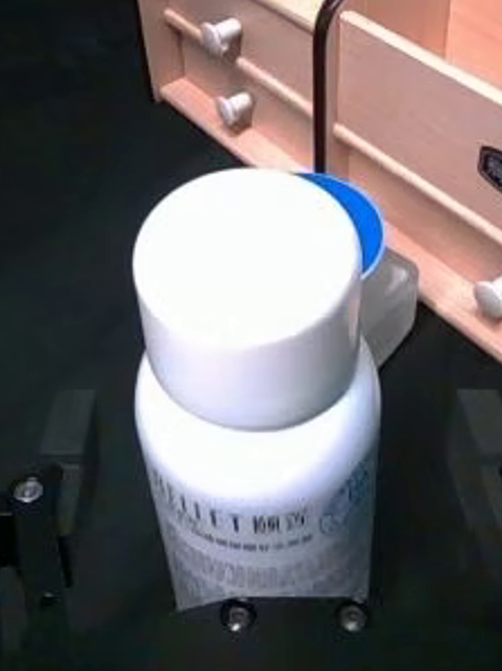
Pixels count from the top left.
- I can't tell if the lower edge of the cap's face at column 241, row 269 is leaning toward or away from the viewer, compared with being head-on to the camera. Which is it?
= toward
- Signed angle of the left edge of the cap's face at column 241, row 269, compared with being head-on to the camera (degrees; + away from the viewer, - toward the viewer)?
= 8
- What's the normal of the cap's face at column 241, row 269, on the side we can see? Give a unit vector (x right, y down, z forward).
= [-0.11, -0.49, -0.87]
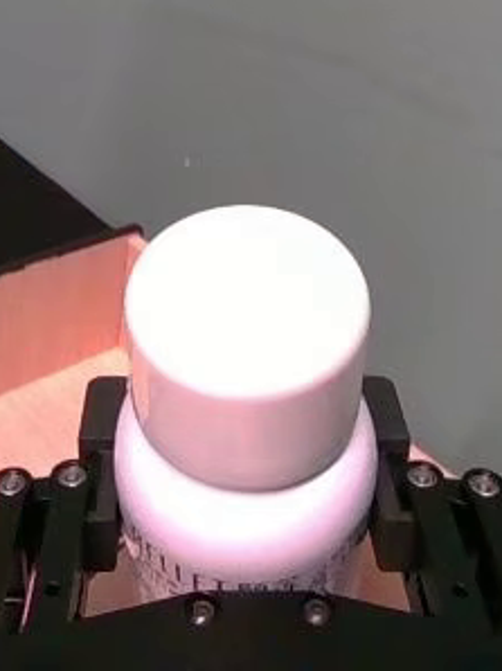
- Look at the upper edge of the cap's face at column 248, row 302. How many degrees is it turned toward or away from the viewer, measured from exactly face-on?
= away by 39 deg
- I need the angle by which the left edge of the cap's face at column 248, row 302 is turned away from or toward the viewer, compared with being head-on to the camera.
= toward by 1 deg
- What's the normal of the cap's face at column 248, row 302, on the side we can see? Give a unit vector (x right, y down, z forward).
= [0.01, -0.60, -0.80]
